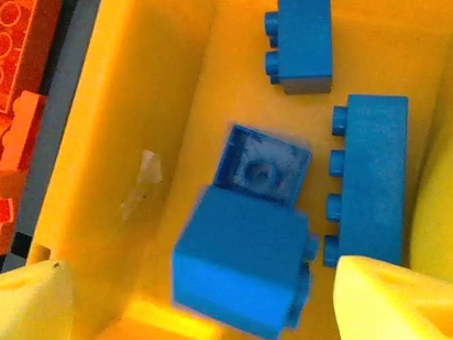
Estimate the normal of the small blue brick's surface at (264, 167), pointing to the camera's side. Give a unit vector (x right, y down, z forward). (-0.24, 0.00, -0.97)
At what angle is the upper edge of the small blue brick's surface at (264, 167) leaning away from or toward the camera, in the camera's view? 0 deg
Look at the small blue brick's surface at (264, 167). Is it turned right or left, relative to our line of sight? left
